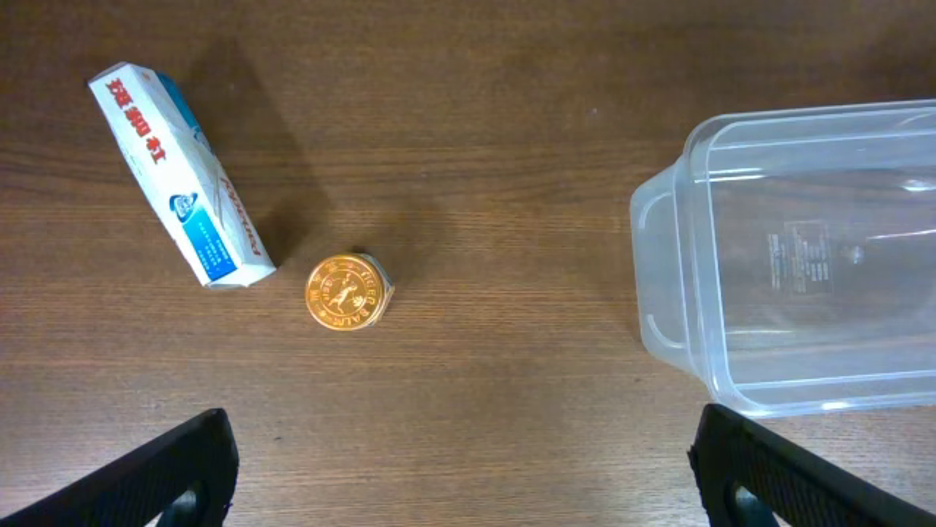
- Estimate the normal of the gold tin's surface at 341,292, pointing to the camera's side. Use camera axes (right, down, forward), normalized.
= (0.04, 0.00, -1.00)
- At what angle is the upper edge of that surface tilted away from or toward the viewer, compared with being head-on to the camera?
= toward the viewer by 3°
